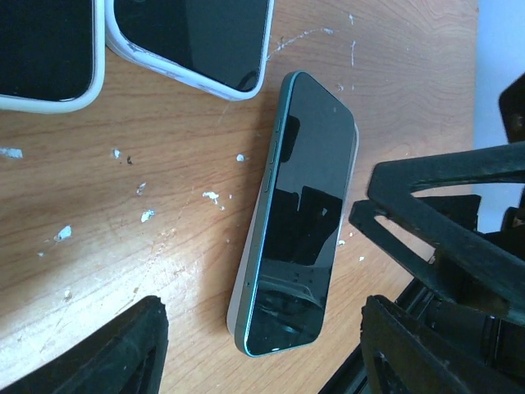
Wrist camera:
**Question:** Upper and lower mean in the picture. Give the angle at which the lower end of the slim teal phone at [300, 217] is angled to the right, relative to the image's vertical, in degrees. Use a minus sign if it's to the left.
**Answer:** -13

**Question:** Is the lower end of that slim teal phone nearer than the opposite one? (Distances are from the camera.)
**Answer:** Yes

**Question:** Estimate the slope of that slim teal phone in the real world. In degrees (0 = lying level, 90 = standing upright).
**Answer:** 0°

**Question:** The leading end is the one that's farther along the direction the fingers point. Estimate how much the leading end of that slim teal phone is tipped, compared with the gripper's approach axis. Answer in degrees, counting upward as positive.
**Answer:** 56

